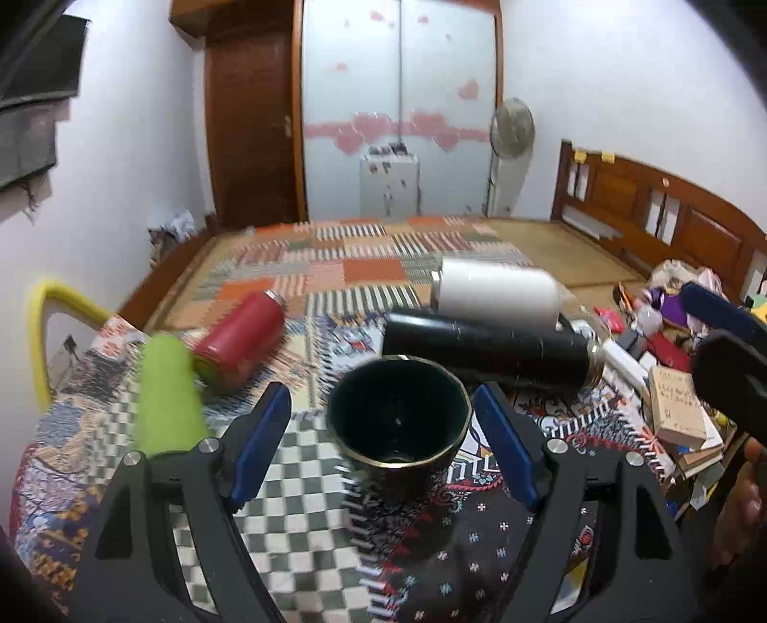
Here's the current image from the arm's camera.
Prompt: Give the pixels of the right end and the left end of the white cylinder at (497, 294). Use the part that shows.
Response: (560, 304) and (433, 285)

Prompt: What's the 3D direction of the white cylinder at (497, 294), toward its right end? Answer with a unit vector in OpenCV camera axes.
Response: (0.97, 0.14, -0.20)

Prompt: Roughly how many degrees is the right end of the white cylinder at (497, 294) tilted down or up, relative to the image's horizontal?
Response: 8° down

